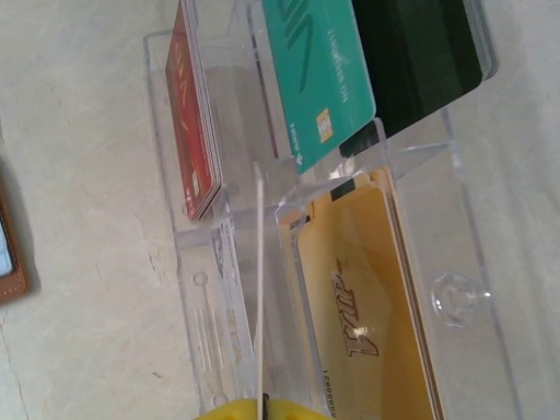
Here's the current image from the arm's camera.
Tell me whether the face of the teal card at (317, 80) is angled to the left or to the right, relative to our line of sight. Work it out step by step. Normal (right, down, forward): x=-0.86, y=0.07, z=-0.50
Result: To the left
